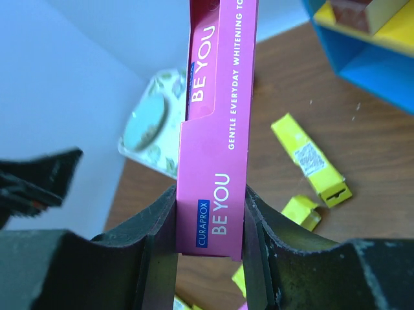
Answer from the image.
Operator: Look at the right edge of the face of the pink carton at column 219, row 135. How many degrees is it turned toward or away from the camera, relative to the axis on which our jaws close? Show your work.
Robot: Normal (right, down, forward): (-0.09, -0.02, -1.00)
Line between the fingertips: (1.00, 0.00, -0.02)
Result: 4° toward the camera
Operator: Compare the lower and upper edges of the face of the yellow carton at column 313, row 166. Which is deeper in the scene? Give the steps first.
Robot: Normal (right, down, forward): (-0.61, -0.44, -0.66)
Result: the upper edge
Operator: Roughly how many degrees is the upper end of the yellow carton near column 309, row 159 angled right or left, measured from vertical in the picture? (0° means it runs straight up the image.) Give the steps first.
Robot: Ends: upper column 278, row 119; lower column 341, row 201
Result: 38° left
